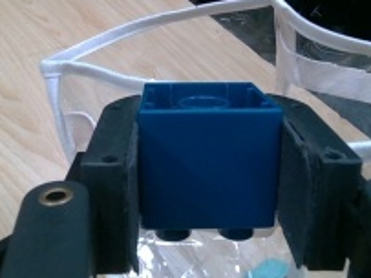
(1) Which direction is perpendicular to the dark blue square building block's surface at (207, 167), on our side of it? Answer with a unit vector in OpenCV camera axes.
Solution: [0.04, 0.30, -0.95]
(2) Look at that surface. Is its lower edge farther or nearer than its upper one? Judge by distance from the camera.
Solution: farther
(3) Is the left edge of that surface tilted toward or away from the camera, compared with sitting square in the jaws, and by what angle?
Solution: 0 degrees
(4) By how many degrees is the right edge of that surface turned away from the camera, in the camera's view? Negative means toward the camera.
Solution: 5
